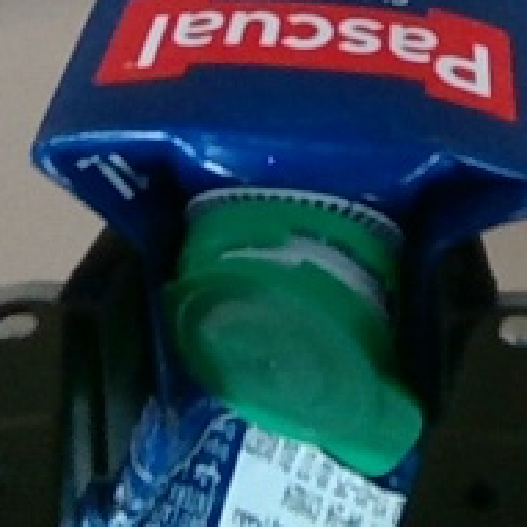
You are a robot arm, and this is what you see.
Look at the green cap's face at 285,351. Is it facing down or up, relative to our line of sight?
Down.

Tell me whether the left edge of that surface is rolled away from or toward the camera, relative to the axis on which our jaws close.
Away.

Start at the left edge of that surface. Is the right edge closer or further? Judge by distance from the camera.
Closer.

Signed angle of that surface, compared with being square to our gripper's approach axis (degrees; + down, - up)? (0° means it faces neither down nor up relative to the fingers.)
17

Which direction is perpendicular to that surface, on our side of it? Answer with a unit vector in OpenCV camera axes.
(-0.31, 0.65, -0.69)

